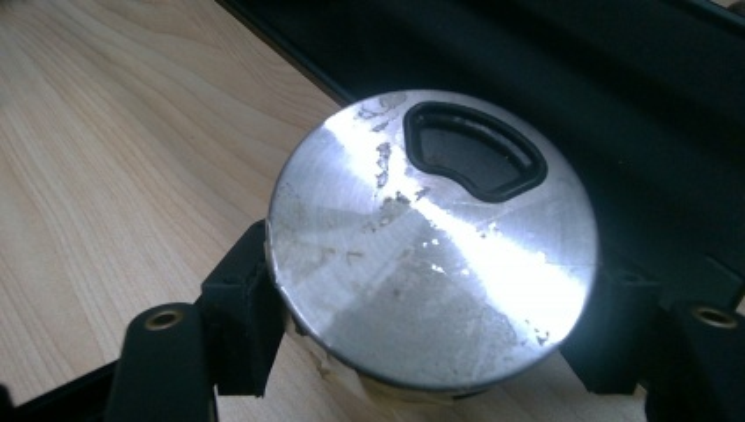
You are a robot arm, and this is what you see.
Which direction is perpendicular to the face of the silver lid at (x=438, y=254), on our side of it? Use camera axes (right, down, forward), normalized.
x=0.03, y=-0.44, z=-0.90
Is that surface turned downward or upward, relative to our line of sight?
up
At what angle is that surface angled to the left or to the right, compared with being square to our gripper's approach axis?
right by 2 deg
